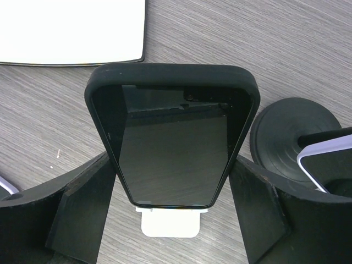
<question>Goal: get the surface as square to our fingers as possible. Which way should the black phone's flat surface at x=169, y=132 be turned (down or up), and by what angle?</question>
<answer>turn it up by 2 deg</answer>
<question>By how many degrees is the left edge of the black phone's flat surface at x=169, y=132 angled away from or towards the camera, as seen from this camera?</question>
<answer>away from the camera by 5 deg</answer>
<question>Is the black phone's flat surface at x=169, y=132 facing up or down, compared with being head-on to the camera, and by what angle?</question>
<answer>down by 52 deg</answer>
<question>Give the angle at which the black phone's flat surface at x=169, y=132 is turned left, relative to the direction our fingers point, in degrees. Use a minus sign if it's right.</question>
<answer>2</answer>
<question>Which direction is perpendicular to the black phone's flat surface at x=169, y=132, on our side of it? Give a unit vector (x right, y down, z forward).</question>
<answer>x=-0.03, y=0.79, z=-0.61</answer>
